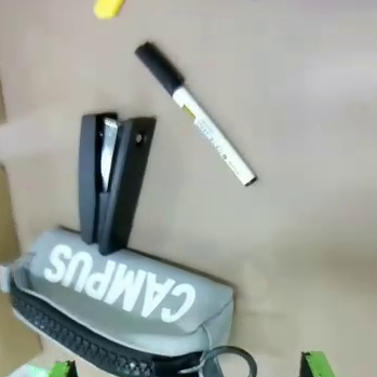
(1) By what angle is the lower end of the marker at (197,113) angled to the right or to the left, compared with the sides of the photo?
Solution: 38° right
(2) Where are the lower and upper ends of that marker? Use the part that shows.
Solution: (250,184) and (141,45)
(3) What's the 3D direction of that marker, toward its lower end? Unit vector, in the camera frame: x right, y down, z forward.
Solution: x=0.59, y=0.81, z=-0.06
